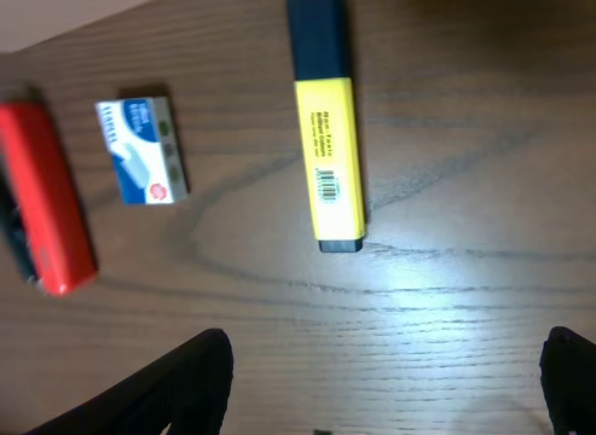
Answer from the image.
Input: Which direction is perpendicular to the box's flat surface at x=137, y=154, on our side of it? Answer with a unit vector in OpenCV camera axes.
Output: [-0.34, 0.31, -0.89]
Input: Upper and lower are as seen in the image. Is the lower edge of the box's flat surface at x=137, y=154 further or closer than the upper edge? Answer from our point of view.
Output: further
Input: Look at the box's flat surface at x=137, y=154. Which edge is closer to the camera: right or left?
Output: right
